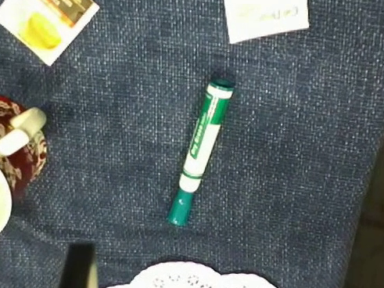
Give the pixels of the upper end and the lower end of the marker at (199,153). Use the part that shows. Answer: (224,80) and (174,224)
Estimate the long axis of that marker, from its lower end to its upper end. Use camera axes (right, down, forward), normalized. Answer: (0.27, -0.84, -0.46)
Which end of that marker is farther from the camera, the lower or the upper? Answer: Lower.
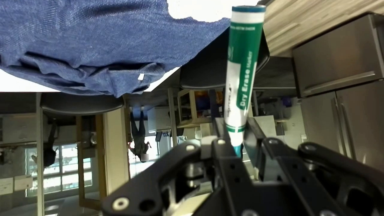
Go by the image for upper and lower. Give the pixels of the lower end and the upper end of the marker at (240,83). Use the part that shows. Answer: (232,155) and (248,5)
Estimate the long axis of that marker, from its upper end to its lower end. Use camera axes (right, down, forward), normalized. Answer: (0.02, 0.84, 0.53)
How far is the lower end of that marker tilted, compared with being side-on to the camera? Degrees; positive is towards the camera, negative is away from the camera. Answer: -29
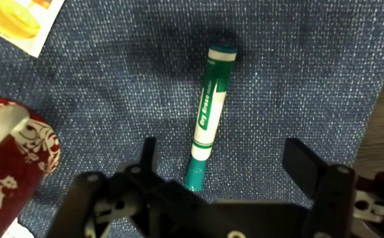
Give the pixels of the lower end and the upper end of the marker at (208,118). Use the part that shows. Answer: (192,190) and (224,44)
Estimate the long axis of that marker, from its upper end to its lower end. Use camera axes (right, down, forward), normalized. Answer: (-0.15, 0.85, 0.50)
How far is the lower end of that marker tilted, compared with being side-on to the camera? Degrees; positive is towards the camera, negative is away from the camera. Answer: -32
